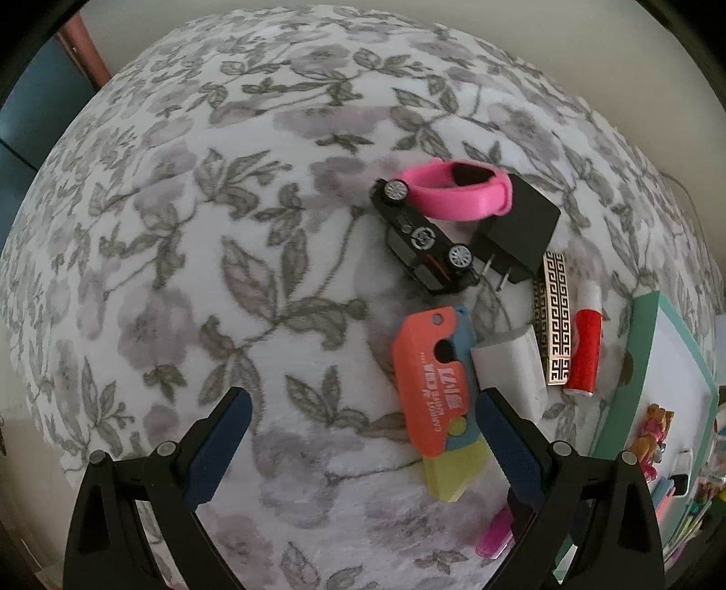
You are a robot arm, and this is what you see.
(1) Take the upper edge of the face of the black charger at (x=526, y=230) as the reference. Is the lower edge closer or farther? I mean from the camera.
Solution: closer
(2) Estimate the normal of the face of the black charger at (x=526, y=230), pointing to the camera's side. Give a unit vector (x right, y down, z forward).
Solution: (-0.01, -0.12, -0.99)
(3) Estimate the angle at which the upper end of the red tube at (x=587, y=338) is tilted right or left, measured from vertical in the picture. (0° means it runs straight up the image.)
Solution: right by 6 degrees
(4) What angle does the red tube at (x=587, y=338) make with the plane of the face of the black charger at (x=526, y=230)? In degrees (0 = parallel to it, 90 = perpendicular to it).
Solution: 12 degrees
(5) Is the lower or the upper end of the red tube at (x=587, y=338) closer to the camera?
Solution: lower
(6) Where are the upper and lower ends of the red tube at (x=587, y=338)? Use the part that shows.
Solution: (x=590, y=280) and (x=579, y=395)
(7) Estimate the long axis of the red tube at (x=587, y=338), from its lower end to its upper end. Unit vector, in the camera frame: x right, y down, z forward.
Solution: (0.37, -0.87, 0.32)
